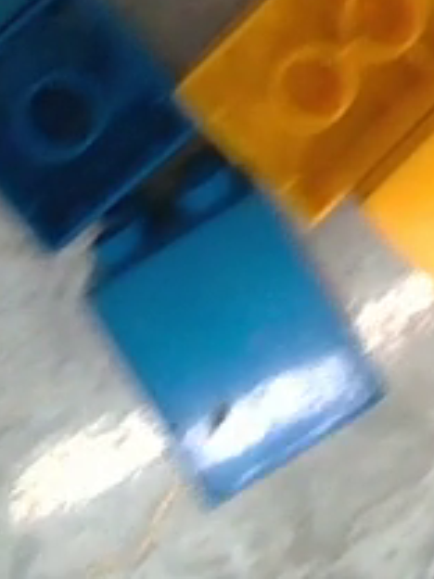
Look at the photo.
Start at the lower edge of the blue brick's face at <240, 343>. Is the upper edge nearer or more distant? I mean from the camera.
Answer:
Nearer.
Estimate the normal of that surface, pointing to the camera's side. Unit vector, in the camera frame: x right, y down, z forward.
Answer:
x=-0.01, y=0.34, z=-0.94
